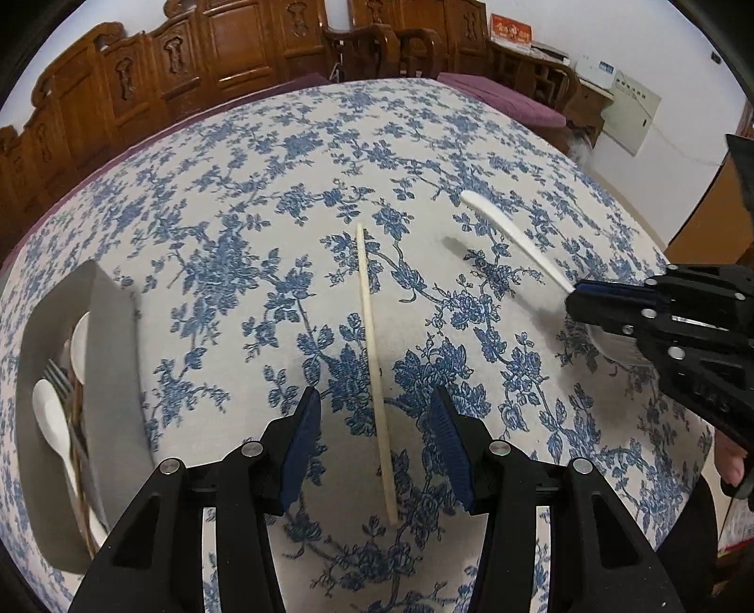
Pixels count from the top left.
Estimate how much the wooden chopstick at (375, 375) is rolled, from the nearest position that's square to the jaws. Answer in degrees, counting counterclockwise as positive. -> 9
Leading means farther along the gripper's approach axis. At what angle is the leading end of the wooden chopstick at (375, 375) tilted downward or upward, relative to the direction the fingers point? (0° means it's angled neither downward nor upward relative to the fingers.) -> 47 deg up
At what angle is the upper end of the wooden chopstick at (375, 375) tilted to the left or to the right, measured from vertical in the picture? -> 7 deg left
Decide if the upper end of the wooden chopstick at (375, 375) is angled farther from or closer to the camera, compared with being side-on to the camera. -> farther
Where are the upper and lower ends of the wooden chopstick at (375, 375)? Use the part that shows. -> (358, 223) and (393, 525)
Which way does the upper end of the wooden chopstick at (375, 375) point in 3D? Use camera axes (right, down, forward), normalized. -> x=-0.11, y=-0.85, z=0.51
